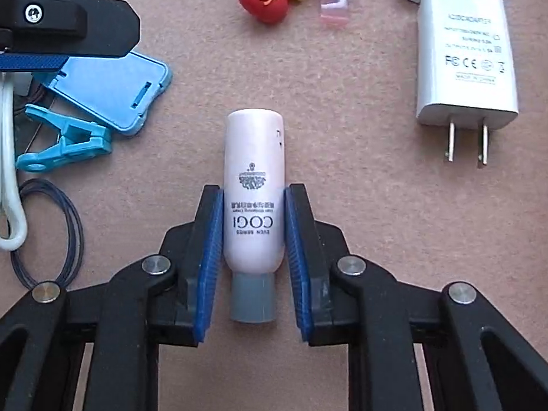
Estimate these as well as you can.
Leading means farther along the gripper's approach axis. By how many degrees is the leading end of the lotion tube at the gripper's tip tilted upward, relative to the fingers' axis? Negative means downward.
60

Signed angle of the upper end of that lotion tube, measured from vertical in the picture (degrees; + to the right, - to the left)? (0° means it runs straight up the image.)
0

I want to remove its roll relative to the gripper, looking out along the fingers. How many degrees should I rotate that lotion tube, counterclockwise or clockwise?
0 degrees

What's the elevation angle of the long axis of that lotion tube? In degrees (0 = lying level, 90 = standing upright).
5 degrees

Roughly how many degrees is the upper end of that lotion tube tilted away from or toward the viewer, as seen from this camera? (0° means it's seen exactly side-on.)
3 degrees toward the viewer

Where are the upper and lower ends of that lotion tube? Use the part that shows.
column 255, row 108 and column 254, row 322

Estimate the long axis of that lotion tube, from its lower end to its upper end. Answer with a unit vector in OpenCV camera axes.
x=0.00, y=-1.00, z=-0.02

